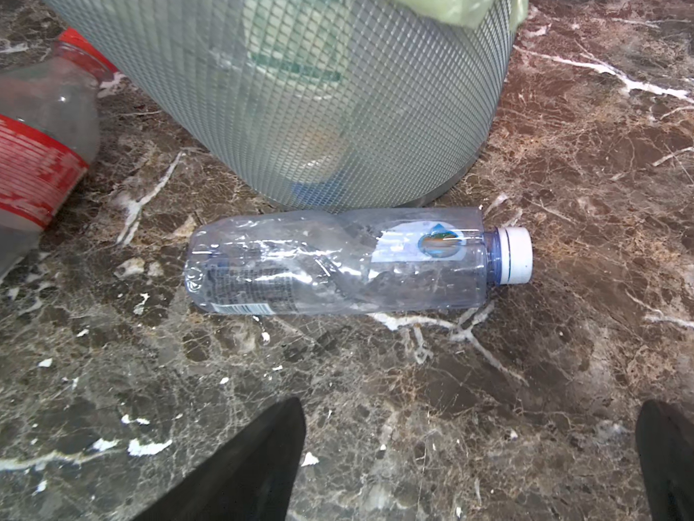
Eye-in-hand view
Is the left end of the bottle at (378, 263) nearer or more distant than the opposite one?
more distant
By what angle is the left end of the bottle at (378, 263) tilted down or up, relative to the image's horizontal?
down by 2°
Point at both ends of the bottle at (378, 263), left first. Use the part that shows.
(184, 268) and (532, 258)
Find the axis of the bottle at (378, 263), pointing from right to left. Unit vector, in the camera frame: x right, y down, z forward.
[-0.97, 0.01, 0.23]
